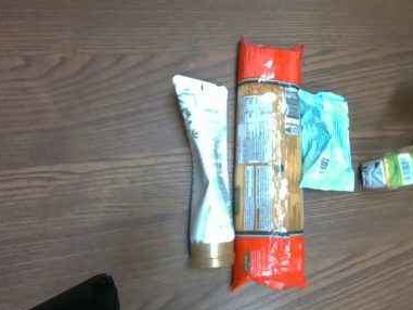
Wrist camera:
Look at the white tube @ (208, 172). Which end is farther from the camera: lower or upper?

Upper

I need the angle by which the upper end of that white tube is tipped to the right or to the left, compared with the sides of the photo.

Left by 3°

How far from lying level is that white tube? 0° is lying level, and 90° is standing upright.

2°

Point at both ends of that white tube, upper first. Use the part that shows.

(203, 76) and (214, 267)

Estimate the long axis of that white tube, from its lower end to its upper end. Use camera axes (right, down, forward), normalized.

[-0.05, -0.98, 0.19]

